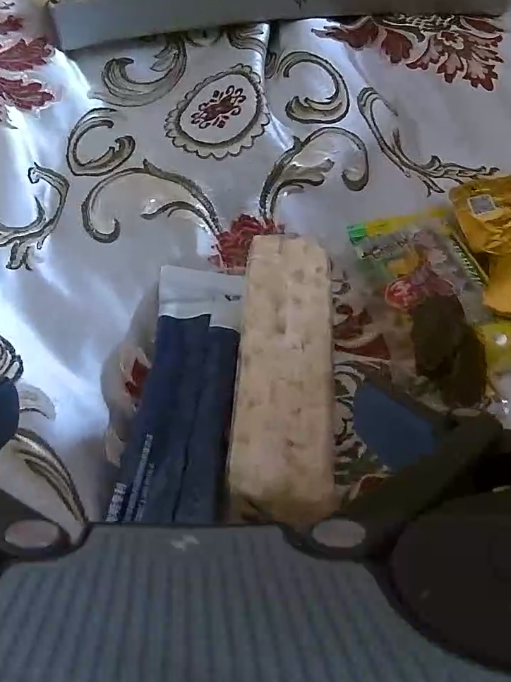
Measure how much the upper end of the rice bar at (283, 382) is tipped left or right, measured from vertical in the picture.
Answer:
2 deg right
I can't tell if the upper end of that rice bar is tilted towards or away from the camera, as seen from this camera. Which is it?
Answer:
away
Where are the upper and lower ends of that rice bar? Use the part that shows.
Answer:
(285, 236) and (276, 527)
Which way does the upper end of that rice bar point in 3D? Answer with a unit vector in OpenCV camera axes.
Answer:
(0.05, -0.77, 0.64)
